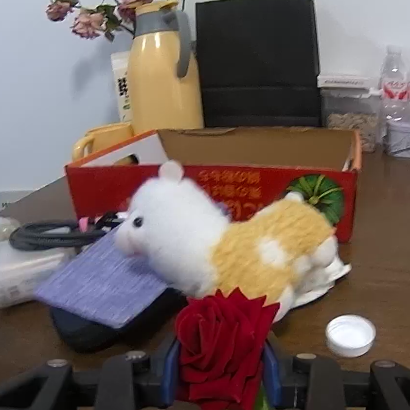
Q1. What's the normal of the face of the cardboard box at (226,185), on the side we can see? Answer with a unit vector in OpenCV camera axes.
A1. [-0.37, 0.41, -0.84]

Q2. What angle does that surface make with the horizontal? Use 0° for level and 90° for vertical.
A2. 88°

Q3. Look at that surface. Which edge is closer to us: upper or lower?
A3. Upper

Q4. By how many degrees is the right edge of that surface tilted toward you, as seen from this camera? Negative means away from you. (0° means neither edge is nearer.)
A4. 20

